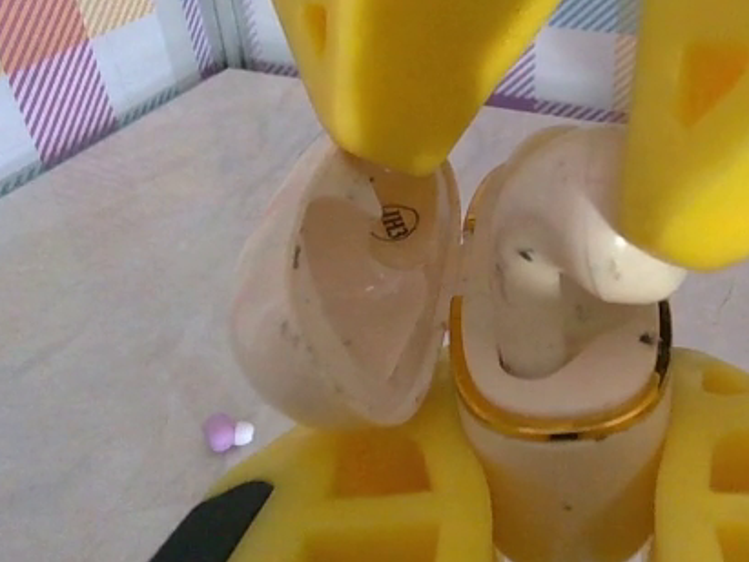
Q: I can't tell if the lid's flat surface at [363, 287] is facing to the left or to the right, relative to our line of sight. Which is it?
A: right
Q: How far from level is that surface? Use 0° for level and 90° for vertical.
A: 55 degrees
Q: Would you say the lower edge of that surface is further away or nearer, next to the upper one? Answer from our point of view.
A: nearer
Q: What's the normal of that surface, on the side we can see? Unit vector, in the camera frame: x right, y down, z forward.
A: x=0.69, y=-0.35, z=-0.63
